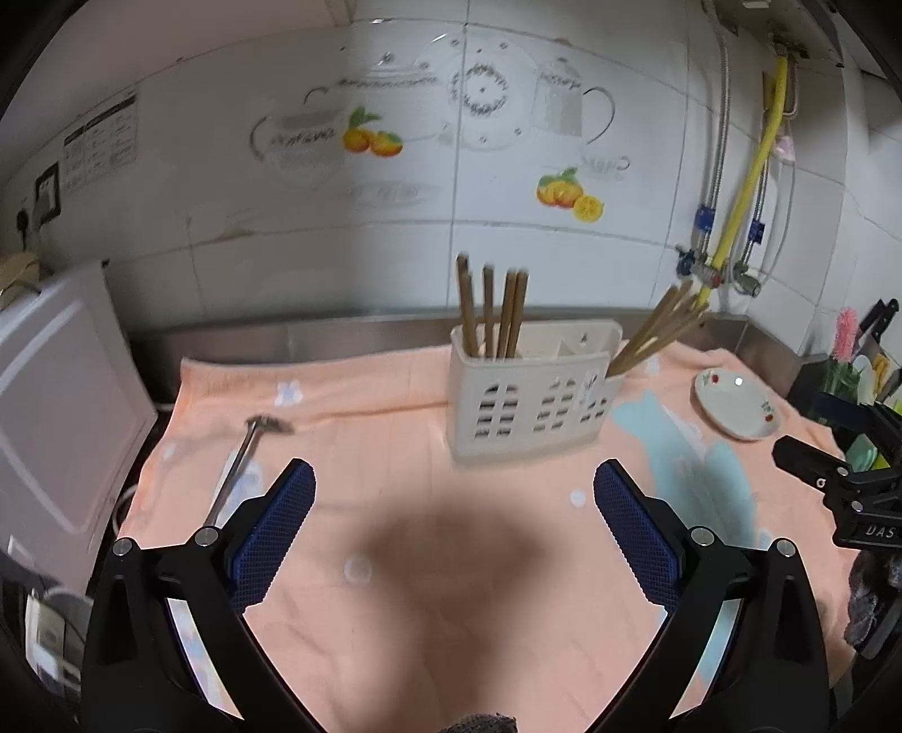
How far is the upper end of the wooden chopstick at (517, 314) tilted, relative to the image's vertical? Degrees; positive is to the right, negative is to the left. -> 9
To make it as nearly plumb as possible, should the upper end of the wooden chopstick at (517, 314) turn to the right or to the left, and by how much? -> turn it 1 degree right
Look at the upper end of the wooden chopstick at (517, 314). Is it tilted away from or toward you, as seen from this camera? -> toward
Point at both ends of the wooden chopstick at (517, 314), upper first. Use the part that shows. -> (523, 269) and (510, 358)
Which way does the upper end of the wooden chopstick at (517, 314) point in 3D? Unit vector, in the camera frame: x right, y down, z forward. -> [-0.05, -0.54, -0.84]
